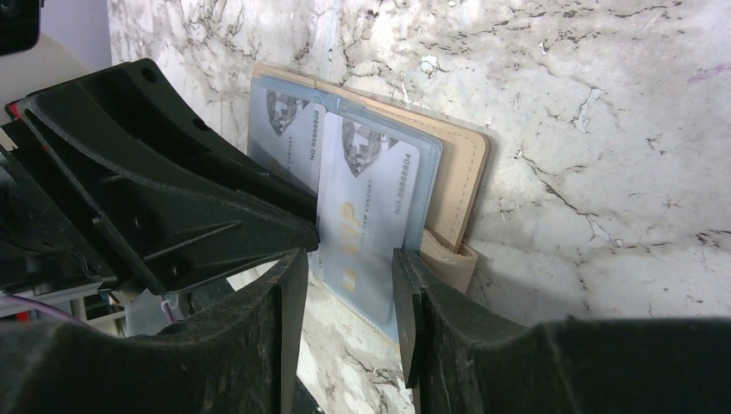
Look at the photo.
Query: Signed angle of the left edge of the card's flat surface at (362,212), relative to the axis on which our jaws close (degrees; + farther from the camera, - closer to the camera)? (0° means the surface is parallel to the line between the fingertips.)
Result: 45
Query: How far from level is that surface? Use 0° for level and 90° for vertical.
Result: 5°
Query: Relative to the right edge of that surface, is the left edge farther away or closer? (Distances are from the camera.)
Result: farther away
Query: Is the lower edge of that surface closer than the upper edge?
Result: no
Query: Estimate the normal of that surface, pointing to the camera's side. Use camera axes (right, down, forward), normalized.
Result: [-0.70, 0.22, -0.68]
